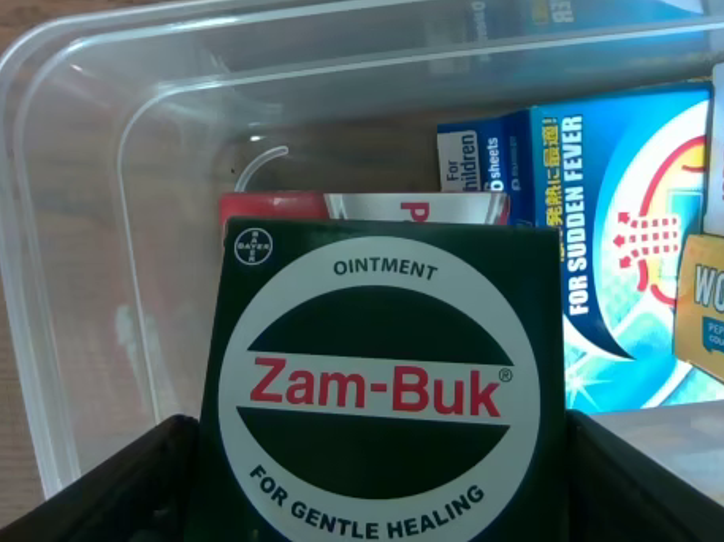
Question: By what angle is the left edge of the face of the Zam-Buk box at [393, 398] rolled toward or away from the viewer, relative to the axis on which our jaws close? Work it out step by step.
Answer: Normal (right, down, forward): [-0.07, -0.25, -0.97]
Line between the fingertips: [1.00, 0.01, -0.01]
Result: 4° away

